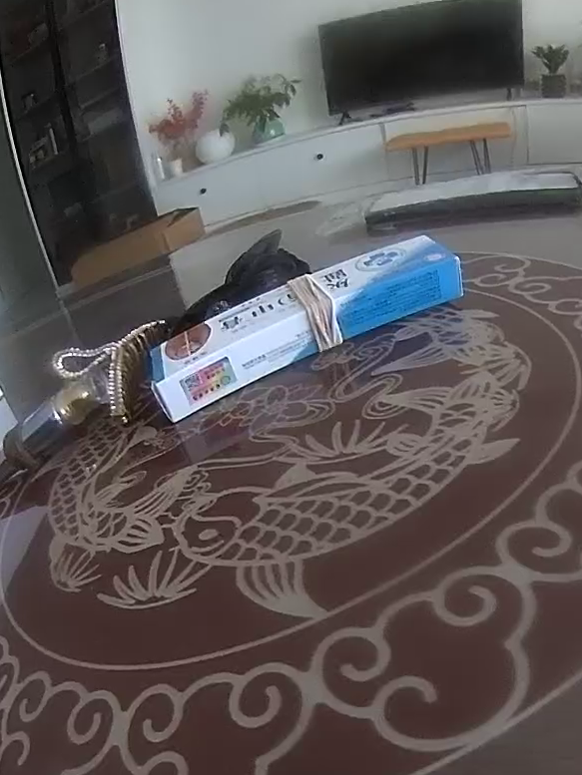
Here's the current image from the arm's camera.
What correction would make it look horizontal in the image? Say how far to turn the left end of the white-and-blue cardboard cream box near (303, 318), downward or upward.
turn it upward by 24 deg
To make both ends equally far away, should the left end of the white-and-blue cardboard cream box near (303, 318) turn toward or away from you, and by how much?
turn it away from me by 8 deg
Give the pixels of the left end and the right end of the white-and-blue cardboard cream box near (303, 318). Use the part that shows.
(154, 394) and (459, 260)
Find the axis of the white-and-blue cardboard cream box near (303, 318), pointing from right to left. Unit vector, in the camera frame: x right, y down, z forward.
[-0.91, 0.41, -0.07]
